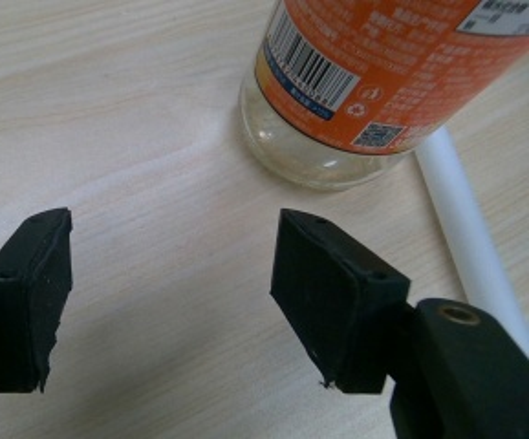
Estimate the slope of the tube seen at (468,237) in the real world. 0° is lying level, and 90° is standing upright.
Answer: 0°
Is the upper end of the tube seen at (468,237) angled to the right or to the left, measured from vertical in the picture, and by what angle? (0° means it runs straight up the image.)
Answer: To the left by 22°
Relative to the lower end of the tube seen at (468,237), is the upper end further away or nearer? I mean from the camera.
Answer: Further away
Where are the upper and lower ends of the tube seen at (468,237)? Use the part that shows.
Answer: (426,132) and (517,356)
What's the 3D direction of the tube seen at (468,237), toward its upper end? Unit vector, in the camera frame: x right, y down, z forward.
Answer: (-0.16, -0.92, 0.37)
